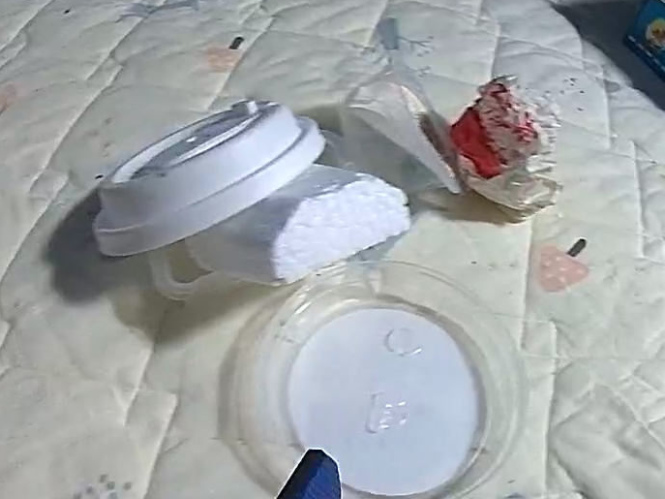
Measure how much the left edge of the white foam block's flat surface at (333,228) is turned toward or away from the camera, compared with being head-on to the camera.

37° toward

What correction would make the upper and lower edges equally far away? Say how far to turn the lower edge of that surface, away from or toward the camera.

Turn it 7° toward the camera

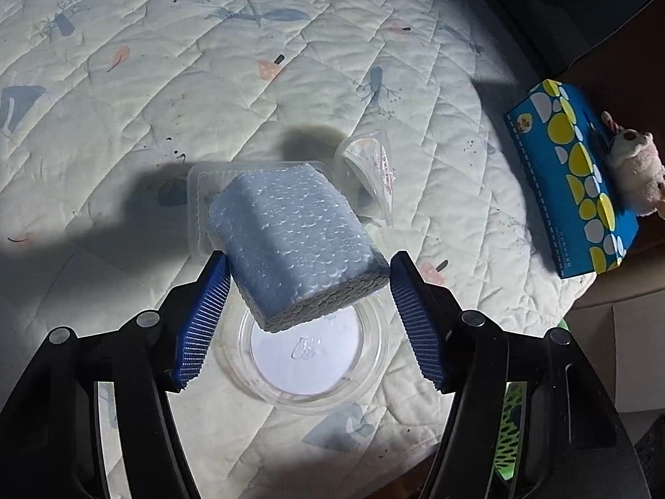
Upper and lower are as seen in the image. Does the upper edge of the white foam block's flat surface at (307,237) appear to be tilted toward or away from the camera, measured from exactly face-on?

Away

